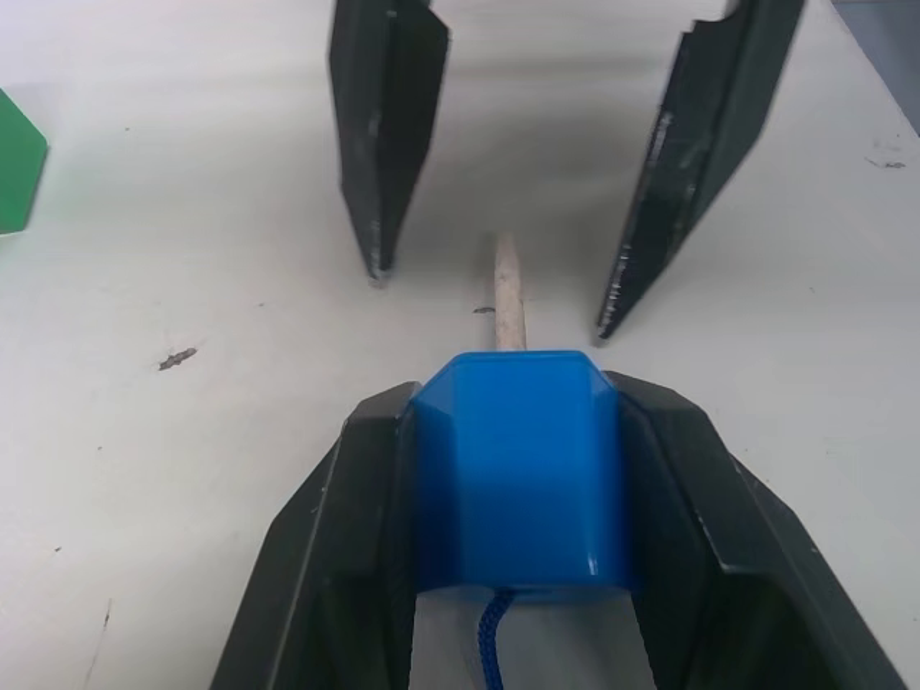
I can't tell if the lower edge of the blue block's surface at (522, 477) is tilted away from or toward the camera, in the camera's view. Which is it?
toward
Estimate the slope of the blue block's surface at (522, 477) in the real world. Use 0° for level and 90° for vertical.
4°
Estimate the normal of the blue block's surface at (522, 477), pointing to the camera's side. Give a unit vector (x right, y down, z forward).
[-0.12, -0.47, -0.87]
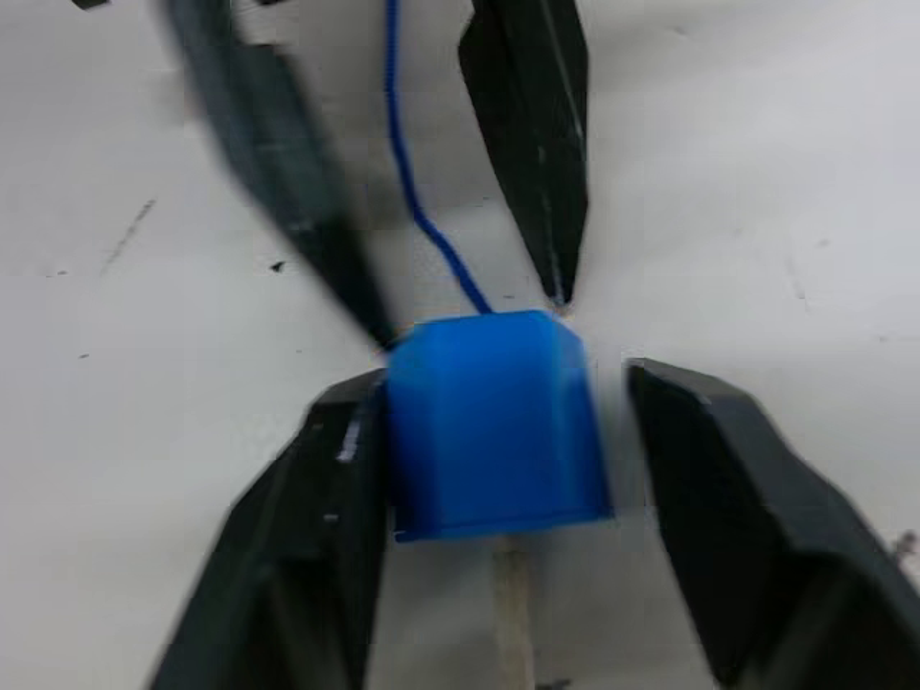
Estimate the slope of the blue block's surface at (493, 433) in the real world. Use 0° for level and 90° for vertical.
3°
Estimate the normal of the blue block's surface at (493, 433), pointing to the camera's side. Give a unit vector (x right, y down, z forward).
[-0.04, -0.27, -0.96]
